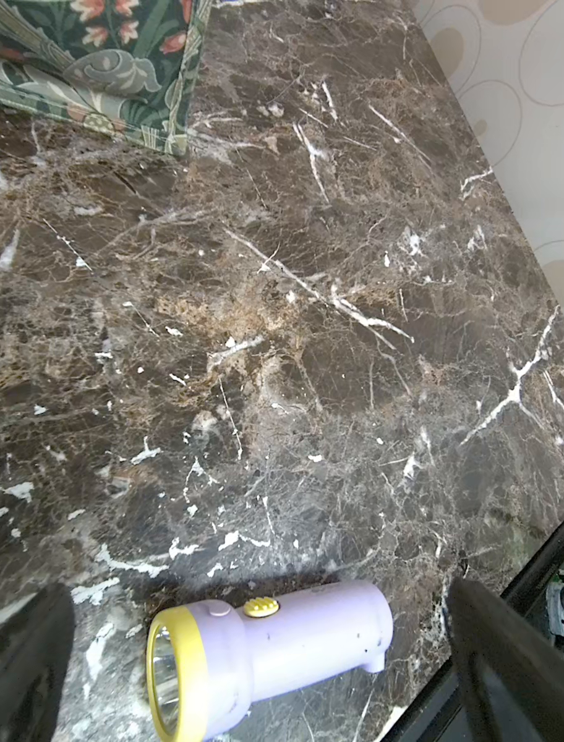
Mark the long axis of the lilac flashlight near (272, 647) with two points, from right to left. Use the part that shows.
(390, 611) and (147, 686)

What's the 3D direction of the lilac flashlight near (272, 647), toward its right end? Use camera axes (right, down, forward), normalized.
x=0.79, y=0.11, z=0.60

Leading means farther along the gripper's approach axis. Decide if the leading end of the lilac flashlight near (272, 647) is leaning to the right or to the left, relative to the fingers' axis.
To the right

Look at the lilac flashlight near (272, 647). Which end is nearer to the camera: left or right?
The left end

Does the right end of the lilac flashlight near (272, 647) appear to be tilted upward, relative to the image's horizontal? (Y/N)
Y

